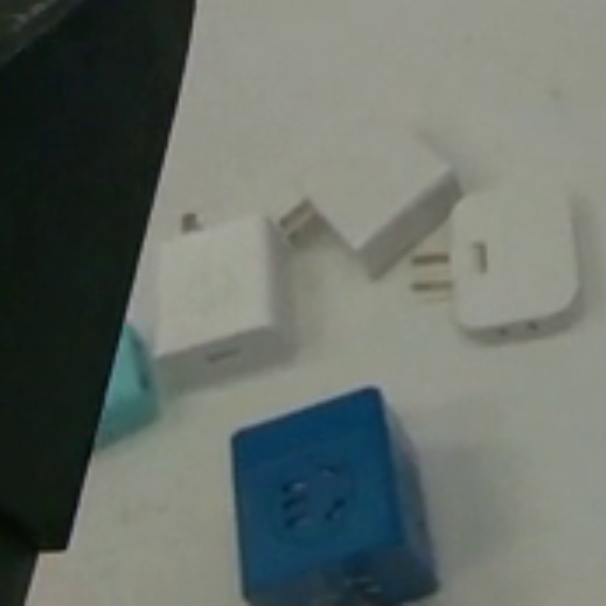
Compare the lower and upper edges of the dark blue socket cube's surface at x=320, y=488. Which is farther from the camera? Upper.
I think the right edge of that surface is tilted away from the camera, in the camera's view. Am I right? No.
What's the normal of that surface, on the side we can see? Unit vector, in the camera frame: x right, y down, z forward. (-0.34, -0.42, -0.84)
